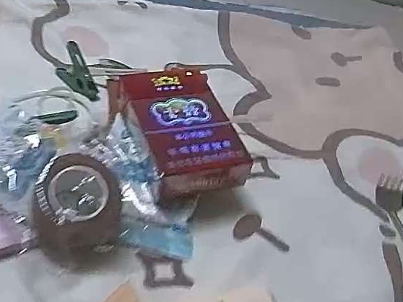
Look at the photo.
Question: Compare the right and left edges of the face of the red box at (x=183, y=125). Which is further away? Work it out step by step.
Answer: Normal (right, down, forward): (0.20, -0.68, -0.71)
Result: right

